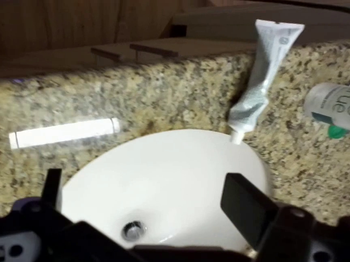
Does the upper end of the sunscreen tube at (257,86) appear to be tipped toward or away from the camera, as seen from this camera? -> Toward the camera.
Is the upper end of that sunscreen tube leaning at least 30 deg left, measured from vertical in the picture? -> No.
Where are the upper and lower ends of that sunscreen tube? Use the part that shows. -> (283,22) and (235,143)
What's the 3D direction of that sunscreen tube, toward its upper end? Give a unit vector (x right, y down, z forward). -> x=0.25, y=-0.90, z=-0.35
